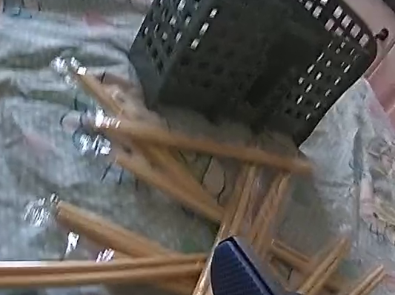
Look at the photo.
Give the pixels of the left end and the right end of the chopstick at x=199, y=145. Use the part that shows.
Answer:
x=84, y=121 and x=313, y=169
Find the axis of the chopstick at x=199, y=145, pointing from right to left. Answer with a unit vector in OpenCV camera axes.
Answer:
[-0.82, -0.17, -0.55]
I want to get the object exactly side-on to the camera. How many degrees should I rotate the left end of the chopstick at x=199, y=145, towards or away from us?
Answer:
Turn it 36 deg away from us.
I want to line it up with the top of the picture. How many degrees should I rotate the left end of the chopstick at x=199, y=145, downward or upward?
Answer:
Turn it 12 deg down.
